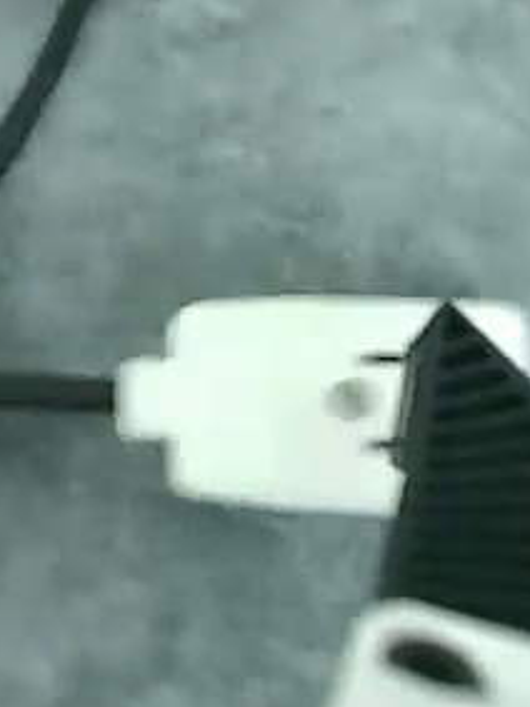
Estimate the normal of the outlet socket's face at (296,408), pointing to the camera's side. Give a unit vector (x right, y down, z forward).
[0.13, -0.26, -0.96]
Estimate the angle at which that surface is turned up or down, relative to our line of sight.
12° up.
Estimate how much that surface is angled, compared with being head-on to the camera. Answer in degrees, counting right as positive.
9
